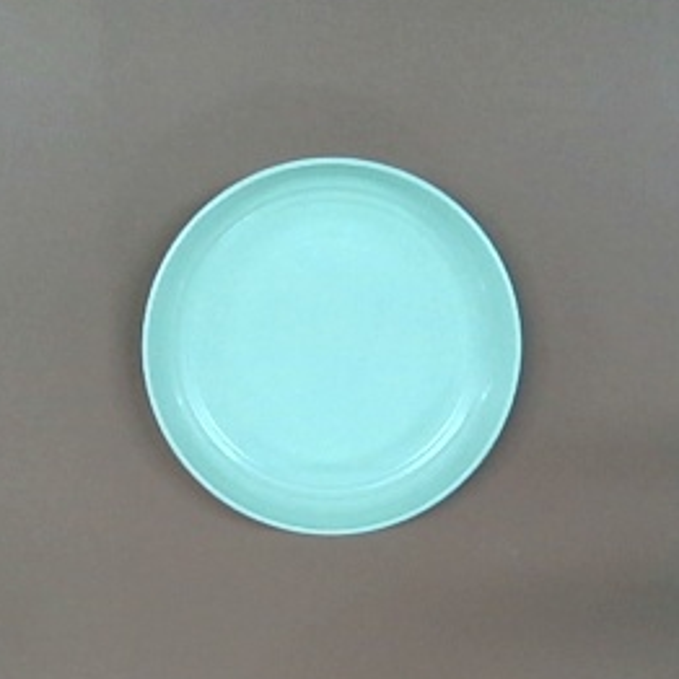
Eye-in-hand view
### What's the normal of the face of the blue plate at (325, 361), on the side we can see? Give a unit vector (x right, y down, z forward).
x=0.03, y=0.14, z=-0.99

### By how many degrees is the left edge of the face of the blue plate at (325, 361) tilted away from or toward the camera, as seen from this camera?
1° toward.

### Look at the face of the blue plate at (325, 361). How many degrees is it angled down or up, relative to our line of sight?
9° down.

